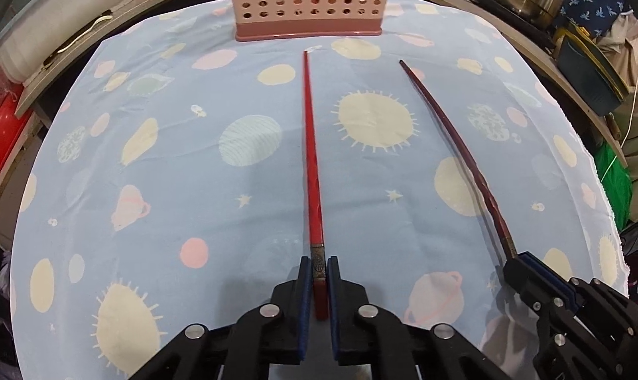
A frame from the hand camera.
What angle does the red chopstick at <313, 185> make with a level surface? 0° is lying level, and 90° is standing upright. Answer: 3°
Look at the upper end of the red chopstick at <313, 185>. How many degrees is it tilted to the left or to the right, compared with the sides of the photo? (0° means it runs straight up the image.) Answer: 4° to the left
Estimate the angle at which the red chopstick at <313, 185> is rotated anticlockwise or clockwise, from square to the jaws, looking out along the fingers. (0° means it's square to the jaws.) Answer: 5° anticlockwise
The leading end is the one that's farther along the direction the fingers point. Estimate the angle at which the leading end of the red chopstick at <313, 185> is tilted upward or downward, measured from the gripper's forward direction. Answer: 47° upward
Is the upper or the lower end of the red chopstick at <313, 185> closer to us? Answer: the lower end
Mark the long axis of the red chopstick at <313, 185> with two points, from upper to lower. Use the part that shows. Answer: <304, 51> and <322, 320>
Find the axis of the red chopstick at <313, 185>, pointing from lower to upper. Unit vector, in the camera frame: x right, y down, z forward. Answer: (-0.07, -0.86, 0.50)
